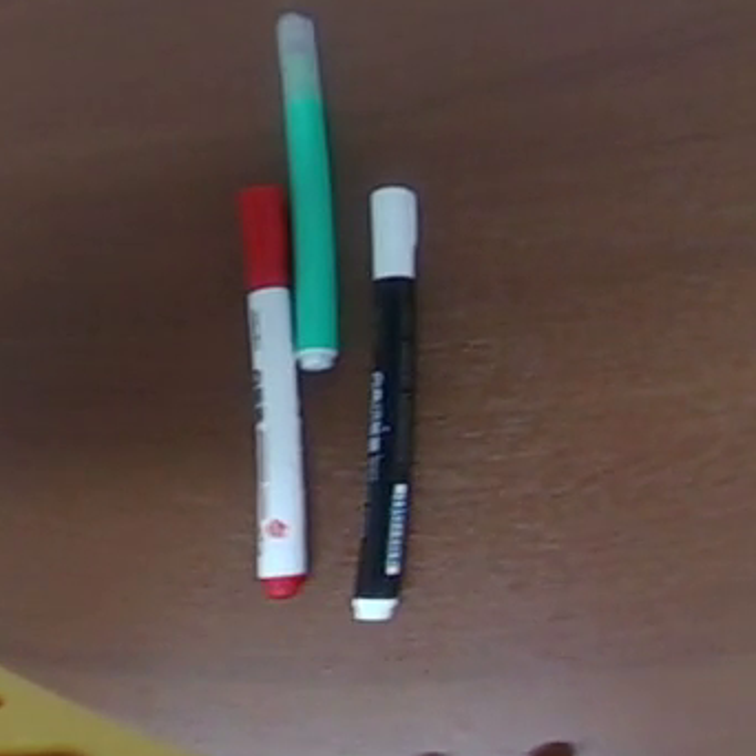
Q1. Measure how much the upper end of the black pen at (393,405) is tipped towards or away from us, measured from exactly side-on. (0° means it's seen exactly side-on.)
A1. 7 degrees away

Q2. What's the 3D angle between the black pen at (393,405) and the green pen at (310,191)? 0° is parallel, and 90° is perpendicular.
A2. 2 degrees

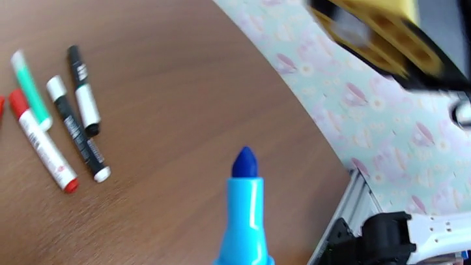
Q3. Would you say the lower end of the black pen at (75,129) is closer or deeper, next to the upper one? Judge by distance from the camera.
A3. Closer

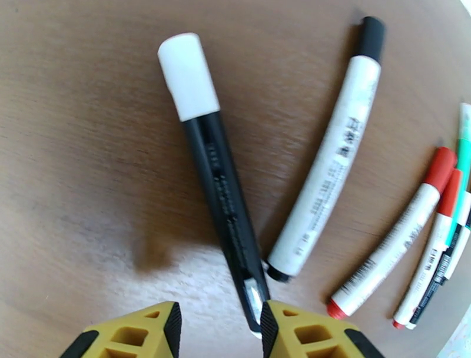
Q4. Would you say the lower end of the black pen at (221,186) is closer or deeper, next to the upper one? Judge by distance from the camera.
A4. Deeper

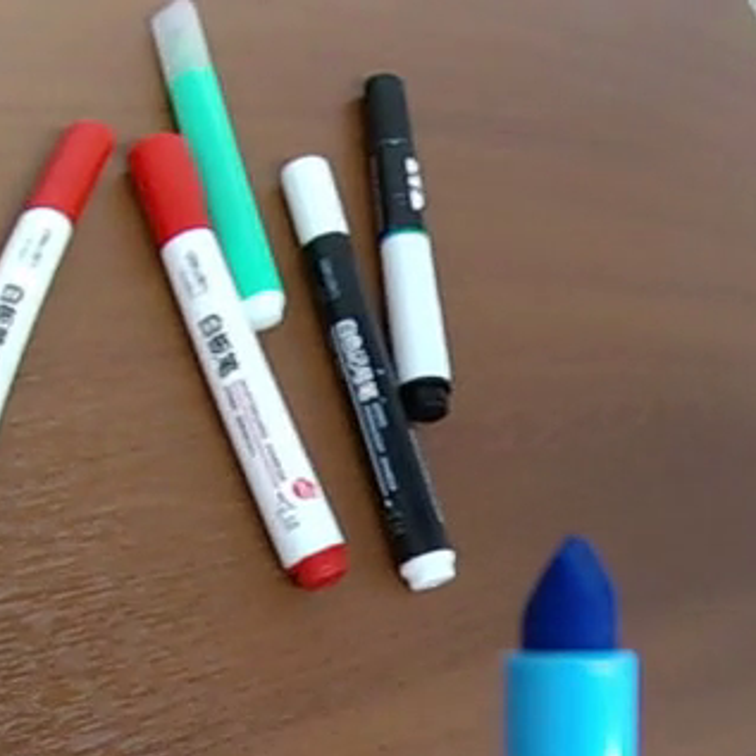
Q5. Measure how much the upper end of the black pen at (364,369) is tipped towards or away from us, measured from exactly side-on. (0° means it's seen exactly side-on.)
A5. 23 degrees away

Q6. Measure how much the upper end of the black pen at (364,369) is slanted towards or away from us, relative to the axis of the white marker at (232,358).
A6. 4 degrees away

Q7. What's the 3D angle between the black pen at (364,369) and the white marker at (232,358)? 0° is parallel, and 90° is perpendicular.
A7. 6 degrees

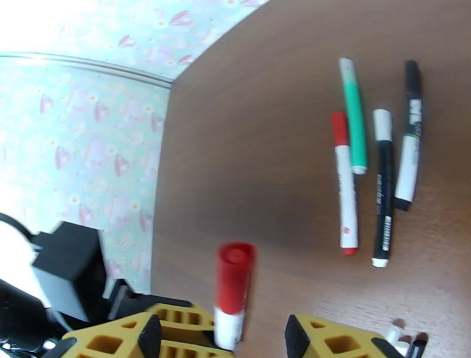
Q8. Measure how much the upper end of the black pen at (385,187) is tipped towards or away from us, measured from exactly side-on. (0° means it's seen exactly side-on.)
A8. 9 degrees away

